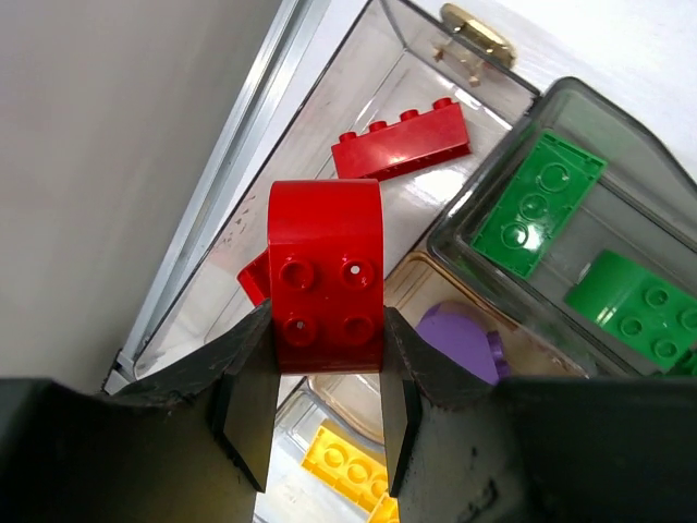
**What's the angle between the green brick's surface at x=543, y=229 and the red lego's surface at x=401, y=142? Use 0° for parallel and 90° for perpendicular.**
3 deg

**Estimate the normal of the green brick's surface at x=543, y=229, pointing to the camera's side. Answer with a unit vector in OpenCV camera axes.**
[-0.27, 0.07, -0.96]

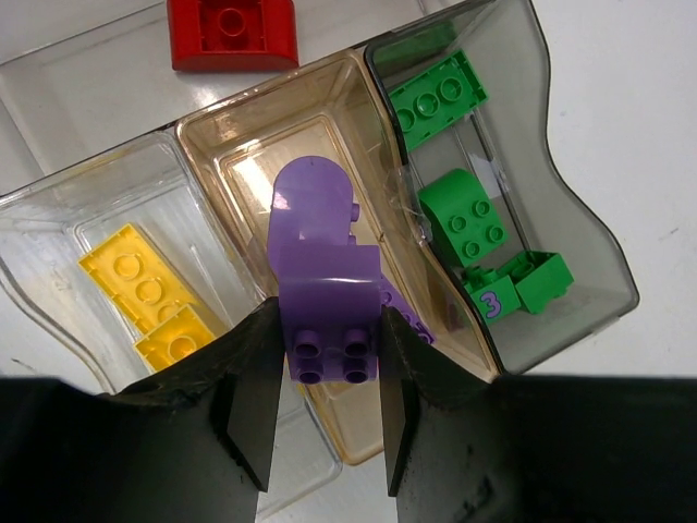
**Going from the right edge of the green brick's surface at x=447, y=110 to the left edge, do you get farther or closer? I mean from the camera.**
Closer

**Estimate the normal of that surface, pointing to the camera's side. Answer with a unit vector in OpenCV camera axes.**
[0.17, 0.12, -0.98]

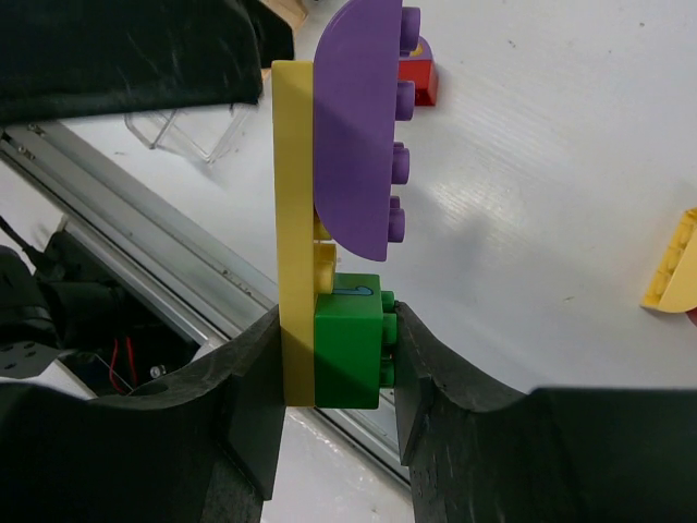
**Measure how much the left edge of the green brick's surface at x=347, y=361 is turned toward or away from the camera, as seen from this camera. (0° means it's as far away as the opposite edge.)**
Away by 5 deg

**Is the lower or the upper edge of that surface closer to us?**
Upper

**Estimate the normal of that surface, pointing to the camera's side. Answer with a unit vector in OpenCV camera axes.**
[-0.07, 0.34, -0.94]

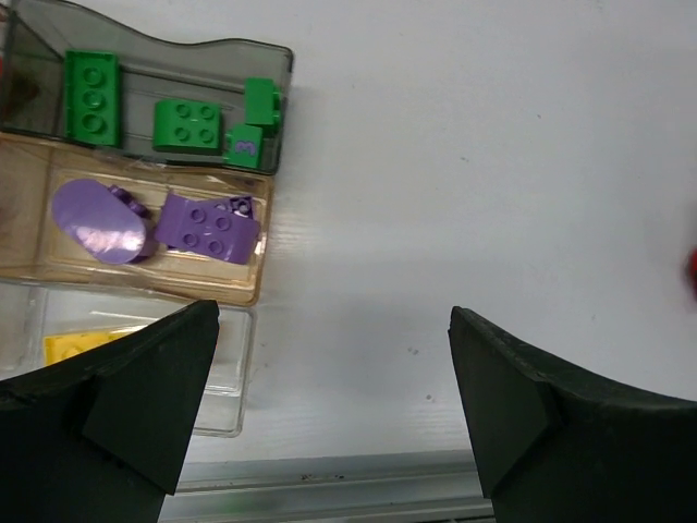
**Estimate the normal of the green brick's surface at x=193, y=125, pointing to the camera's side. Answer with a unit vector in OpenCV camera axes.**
[0.10, 0.02, -1.00]

